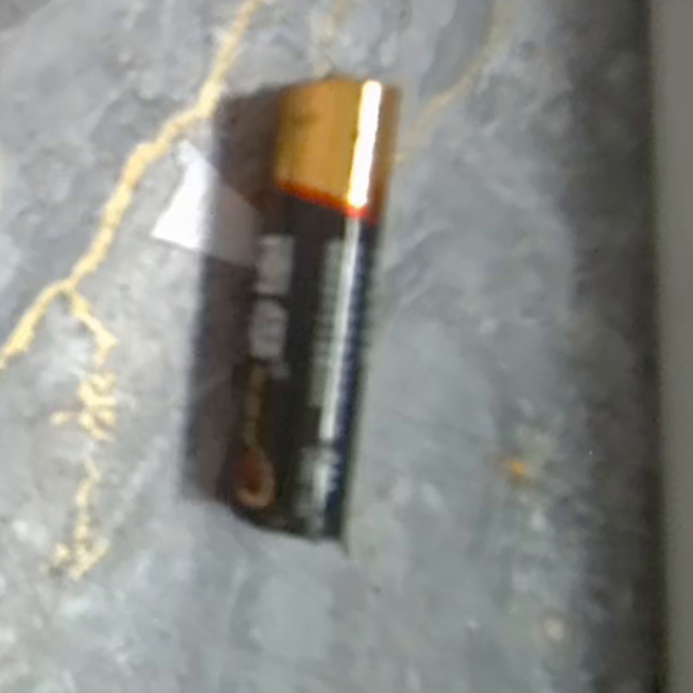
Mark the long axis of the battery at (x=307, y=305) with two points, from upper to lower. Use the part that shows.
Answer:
(x=335, y=77) and (x=279, y=531)
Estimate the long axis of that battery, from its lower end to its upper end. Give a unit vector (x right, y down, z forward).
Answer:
x=0.13, y=-0.99, z=-0.04
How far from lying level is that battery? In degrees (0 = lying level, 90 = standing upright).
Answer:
1°
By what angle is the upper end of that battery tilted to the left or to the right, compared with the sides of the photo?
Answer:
right by 7°
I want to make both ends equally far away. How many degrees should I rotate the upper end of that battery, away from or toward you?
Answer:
turn it away from me by 1°
